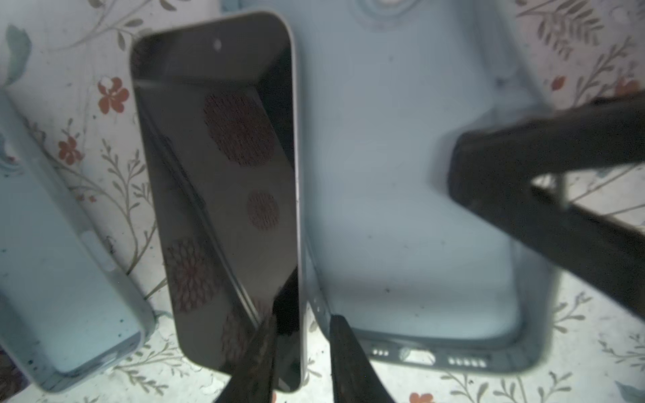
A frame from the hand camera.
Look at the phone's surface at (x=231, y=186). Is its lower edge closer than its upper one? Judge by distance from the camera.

no

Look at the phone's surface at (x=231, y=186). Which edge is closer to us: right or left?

the right edge

